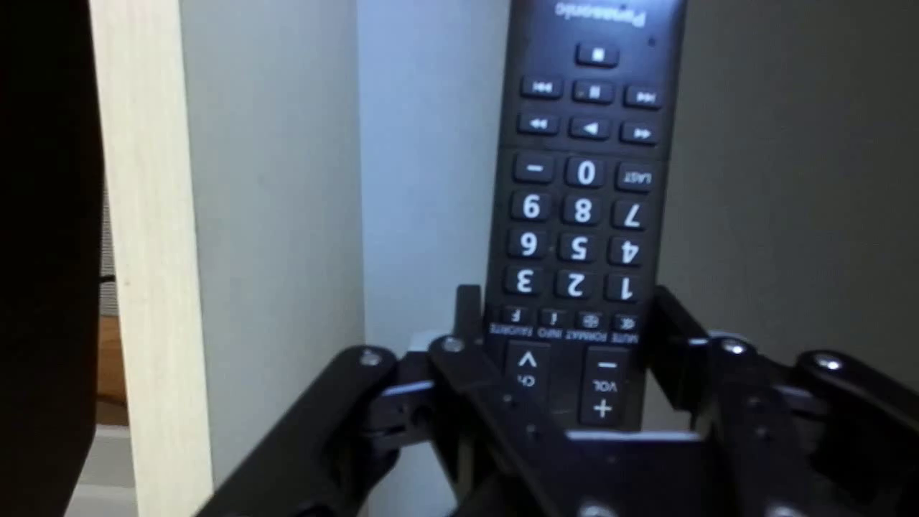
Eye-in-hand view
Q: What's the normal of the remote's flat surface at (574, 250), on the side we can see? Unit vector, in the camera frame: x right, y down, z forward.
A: (-0.03, 0.00, -1.00)
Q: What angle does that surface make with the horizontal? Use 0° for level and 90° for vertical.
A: 10°
